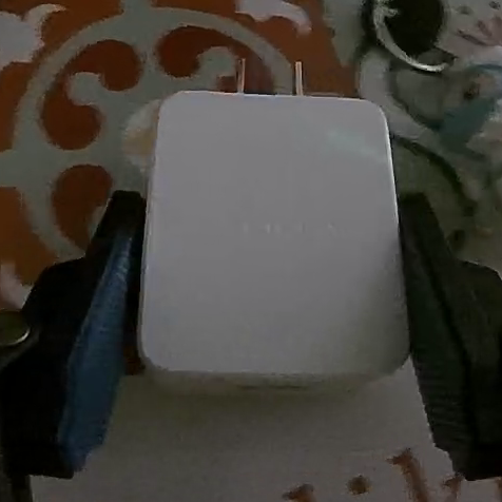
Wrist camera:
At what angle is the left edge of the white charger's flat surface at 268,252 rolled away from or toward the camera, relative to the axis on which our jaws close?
toward the camera by 4 deg
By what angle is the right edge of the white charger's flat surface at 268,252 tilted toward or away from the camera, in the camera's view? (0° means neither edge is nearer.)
away from the camera by 5 deg
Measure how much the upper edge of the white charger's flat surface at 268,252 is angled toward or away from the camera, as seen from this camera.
away from the camera by 17 deg
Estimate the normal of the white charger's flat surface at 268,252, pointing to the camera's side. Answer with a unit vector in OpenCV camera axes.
[0.06, -0.30, -0.95]
